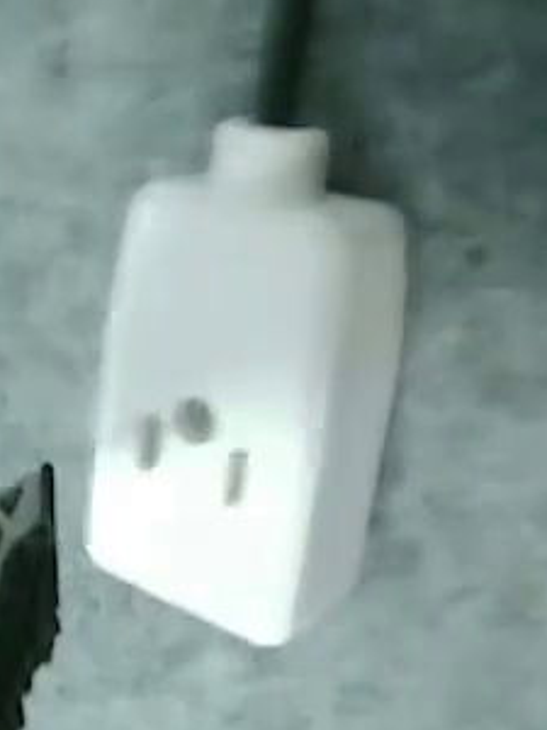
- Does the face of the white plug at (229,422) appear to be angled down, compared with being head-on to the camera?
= yep
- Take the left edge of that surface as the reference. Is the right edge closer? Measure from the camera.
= yep
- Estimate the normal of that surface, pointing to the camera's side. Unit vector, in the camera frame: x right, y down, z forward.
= (-0.49, 0.25, -0.83)
